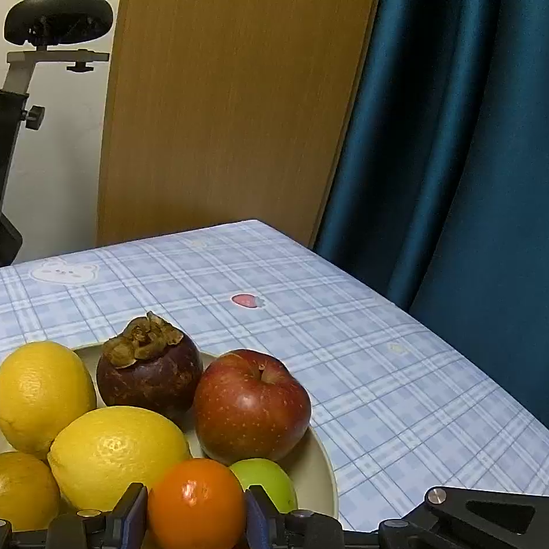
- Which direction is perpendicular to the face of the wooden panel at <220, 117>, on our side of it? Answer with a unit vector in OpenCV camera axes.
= x=0.20, y=0.47, z=-0.86
